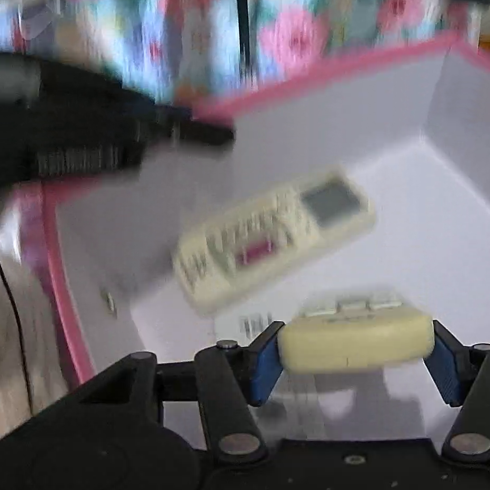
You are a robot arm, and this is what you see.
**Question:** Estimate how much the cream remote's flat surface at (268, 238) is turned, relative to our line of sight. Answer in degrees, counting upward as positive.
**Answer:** 32

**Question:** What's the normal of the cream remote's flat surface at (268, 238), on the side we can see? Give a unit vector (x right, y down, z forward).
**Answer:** x=-0.08, y=-0.51, z=-0.85

